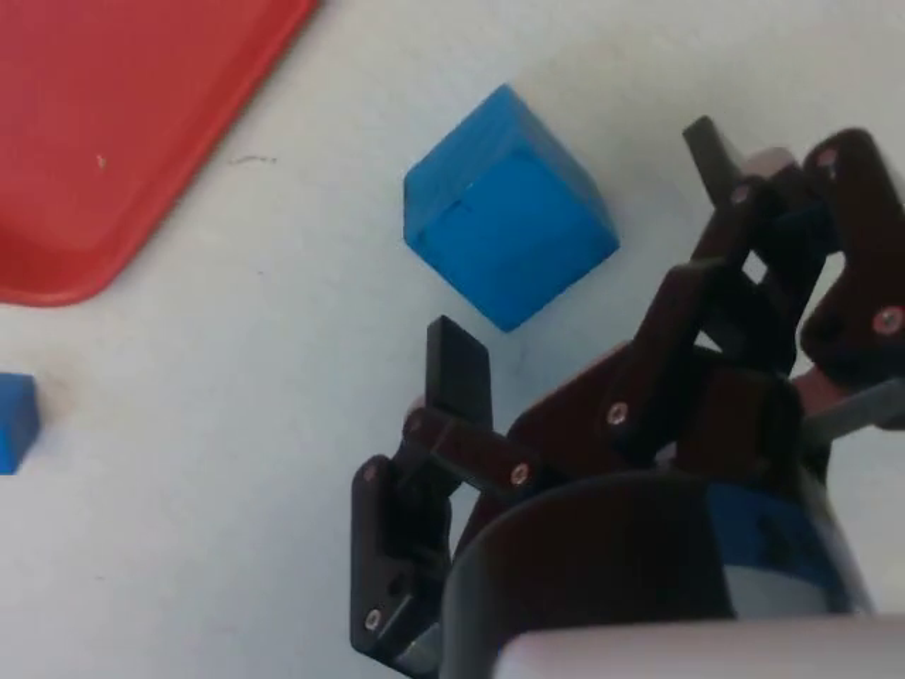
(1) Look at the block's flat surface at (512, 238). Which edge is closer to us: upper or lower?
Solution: Upper
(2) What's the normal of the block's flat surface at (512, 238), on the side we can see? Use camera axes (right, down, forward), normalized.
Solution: (0.04, 0.57, -0.82)
